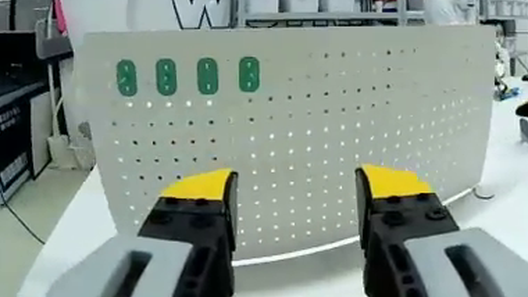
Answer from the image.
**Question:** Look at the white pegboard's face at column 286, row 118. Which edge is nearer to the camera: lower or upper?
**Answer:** upper

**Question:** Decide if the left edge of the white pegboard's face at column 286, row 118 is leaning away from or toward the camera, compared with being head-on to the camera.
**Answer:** toward

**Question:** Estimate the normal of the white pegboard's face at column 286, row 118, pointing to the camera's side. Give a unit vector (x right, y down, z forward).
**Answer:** x=0.20, y=0.38, z=-0.90

